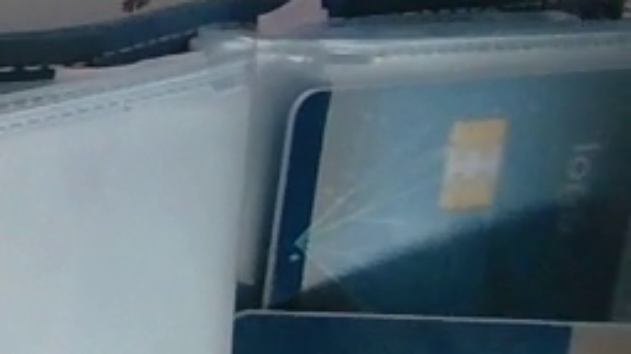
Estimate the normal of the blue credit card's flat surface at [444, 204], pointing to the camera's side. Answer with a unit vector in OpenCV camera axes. [0.80, 0.26, -0.55]
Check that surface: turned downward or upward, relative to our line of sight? down
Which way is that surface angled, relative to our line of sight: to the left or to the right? right
